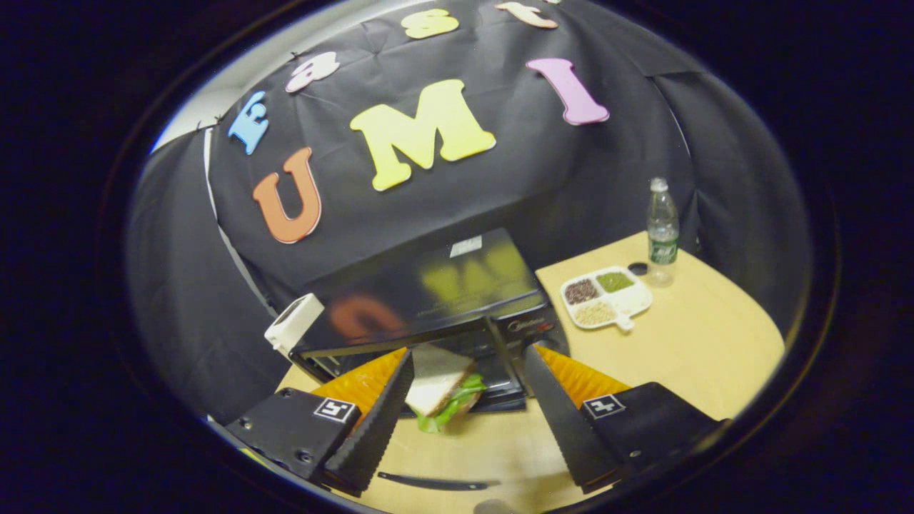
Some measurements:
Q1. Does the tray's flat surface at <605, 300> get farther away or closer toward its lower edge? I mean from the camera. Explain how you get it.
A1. Normal (right, down, forward): x=-0.34, y=-0.86, z=-0.37
Result: closer

